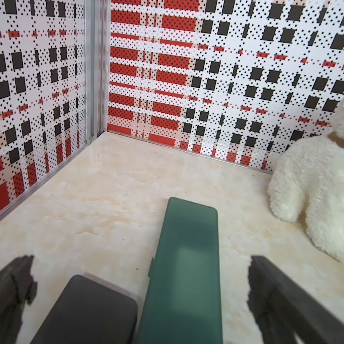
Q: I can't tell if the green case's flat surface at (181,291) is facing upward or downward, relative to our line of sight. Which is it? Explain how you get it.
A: Normal (right, down, forward): (0.20, -0.81, -0.55)
Result: Up
